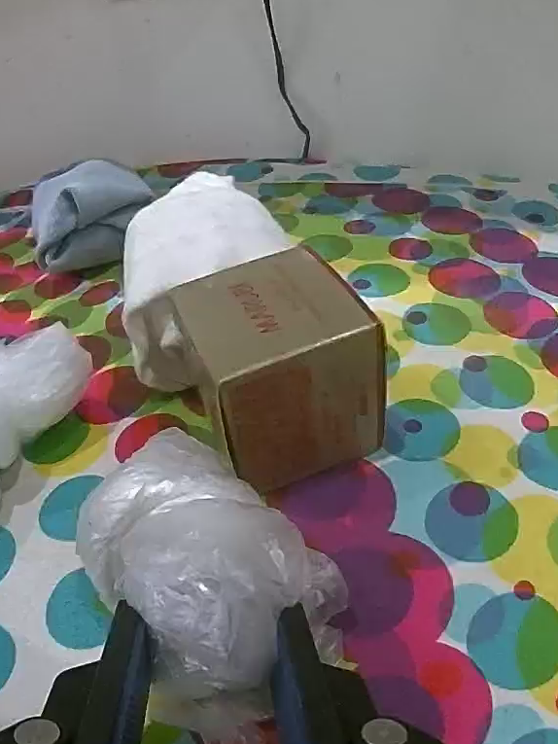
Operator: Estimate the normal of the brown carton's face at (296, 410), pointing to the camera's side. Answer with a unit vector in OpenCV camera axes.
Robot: x=0.36, y=0.56, z=-0.74
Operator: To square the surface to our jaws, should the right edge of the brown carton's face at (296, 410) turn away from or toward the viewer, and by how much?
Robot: Turn it toward the viewer by 16°
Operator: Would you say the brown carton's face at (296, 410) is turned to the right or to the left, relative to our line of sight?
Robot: To the right
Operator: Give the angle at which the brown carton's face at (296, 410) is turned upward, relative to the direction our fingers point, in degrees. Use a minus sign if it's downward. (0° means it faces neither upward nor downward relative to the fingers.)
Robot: -30
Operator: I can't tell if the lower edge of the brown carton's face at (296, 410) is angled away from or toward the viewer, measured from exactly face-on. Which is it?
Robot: Away from the viewer
